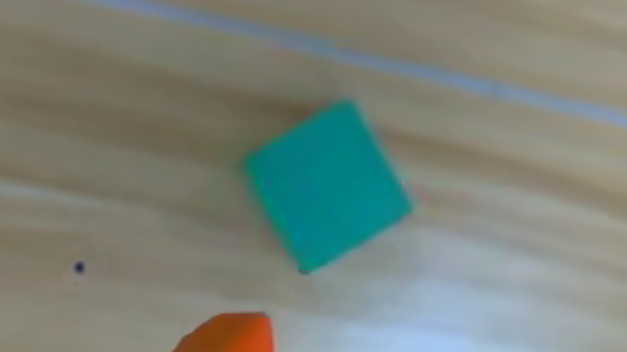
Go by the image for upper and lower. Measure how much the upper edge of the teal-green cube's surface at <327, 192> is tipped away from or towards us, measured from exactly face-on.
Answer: towards by 3°
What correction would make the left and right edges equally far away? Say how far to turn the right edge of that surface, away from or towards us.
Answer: 0°
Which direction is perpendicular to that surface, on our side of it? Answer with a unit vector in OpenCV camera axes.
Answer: [-0.02, 0.03, -1.00]
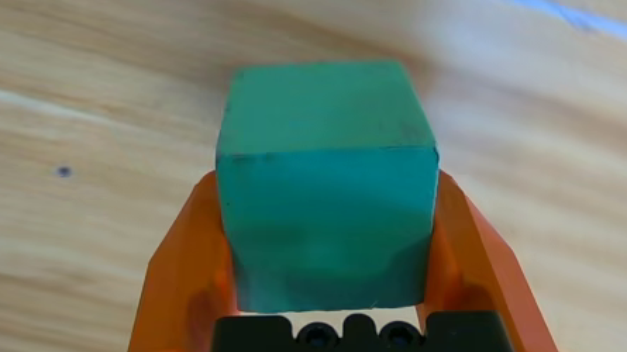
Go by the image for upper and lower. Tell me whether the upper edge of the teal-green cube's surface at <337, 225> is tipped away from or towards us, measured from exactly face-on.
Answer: towards
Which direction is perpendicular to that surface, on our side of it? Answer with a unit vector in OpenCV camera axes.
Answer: [0.04, 0.52, -0.85]
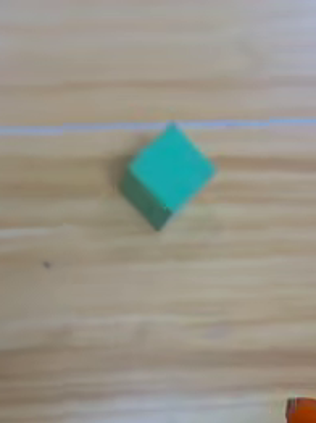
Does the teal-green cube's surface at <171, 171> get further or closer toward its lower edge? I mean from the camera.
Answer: closer
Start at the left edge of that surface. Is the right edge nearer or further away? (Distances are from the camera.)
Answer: further away
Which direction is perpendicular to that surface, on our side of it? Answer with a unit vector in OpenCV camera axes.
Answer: [0.18, -0.30, -0.94]
